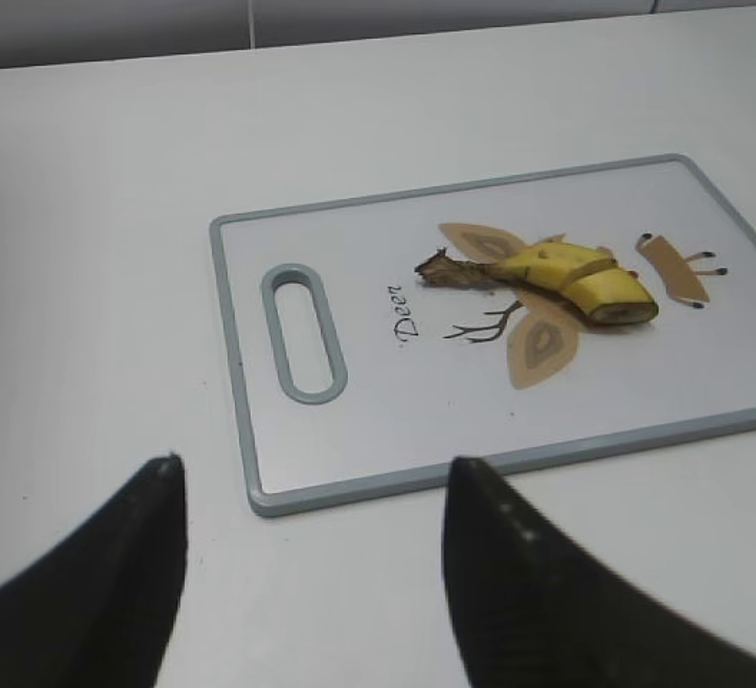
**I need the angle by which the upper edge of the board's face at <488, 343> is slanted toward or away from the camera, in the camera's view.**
Away by 39°.

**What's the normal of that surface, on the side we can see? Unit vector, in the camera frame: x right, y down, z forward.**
[0.07, -0.61, -0.79]

